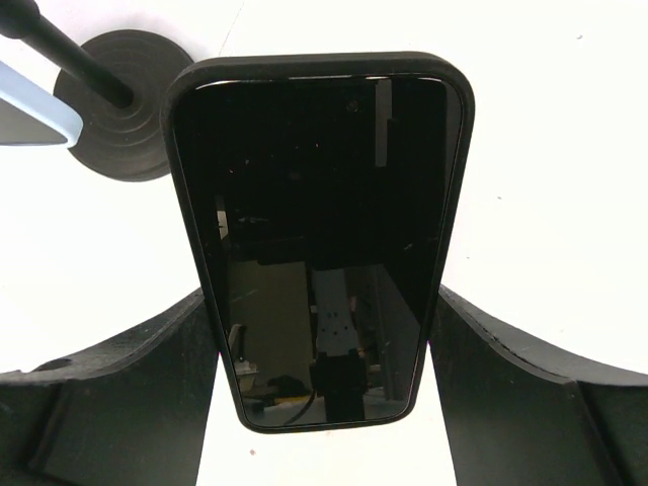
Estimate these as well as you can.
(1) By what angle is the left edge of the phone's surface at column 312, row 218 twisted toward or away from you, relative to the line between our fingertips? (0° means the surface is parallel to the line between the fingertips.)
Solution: Toward by 4 degrees
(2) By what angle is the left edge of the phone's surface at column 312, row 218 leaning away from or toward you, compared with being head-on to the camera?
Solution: Toward by 2 degrees
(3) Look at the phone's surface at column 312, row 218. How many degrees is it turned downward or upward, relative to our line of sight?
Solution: Down by 31 degrees
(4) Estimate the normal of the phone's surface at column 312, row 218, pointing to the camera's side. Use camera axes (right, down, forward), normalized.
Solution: [0.05, 0.57, -0.82]
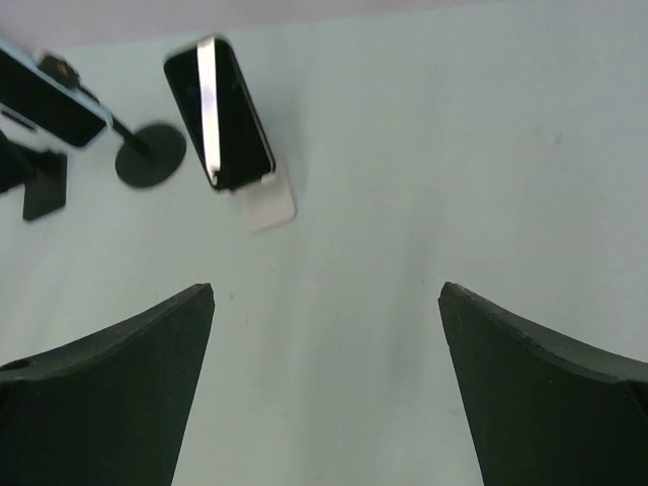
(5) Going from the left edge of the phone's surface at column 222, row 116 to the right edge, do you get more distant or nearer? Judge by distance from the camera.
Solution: Nearer
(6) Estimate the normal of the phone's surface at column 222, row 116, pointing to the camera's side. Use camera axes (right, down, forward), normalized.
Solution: [-0.08, 0.20, -0.98]
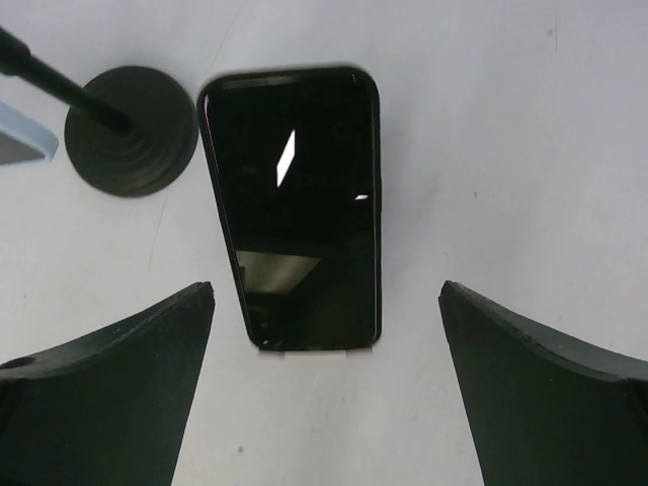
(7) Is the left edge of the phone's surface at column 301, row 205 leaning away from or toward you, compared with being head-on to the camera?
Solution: Away
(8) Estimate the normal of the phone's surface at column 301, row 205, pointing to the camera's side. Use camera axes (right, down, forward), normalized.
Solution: [-0.08, 0.48, -0.87]
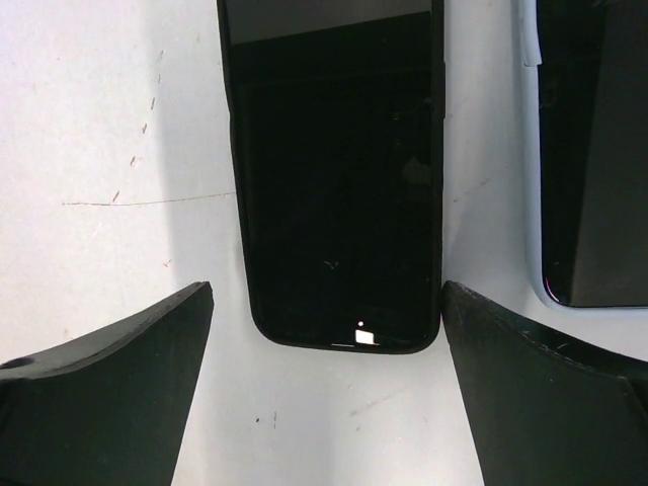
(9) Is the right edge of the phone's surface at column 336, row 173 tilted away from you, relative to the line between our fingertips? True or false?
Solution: False
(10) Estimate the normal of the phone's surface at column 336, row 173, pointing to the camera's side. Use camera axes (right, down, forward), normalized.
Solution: [-0.26, 0.26, -0.93]
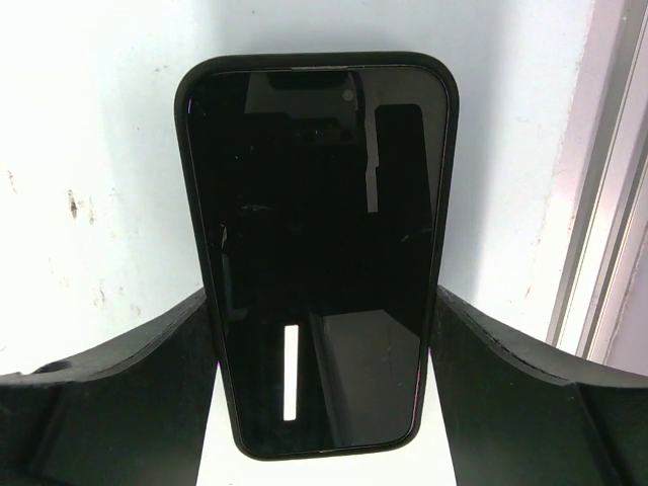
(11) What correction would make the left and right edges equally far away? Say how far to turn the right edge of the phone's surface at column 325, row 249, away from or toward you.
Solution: Turn it toward me by 5 degrees
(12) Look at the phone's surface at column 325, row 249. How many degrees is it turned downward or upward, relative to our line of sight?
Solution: Down by 23 degrees
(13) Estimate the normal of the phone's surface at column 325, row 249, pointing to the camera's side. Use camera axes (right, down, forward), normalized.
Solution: [0.07, 0.37, -0.93]
